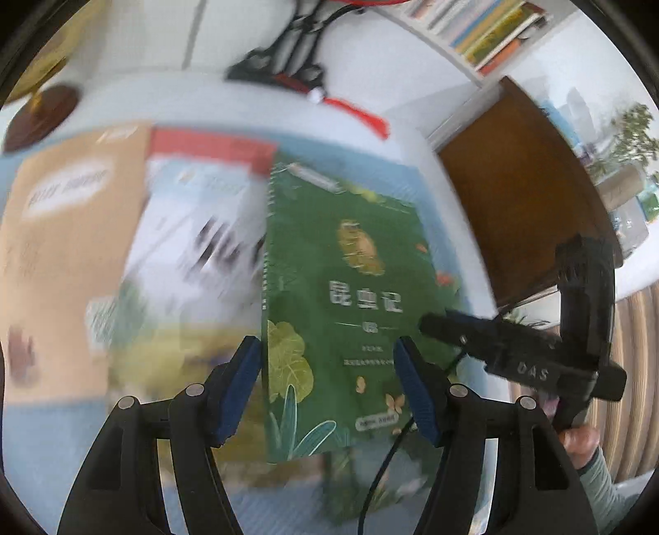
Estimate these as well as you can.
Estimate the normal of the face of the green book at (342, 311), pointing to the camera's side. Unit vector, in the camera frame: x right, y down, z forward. [0.53, -0.42, -0.73]
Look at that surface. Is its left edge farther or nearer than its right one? Nearer
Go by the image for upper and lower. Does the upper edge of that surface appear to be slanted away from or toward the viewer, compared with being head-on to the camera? Away from the viewer
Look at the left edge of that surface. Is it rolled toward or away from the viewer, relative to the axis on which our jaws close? Toward the viewer
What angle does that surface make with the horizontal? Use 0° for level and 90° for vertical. 7 degrees
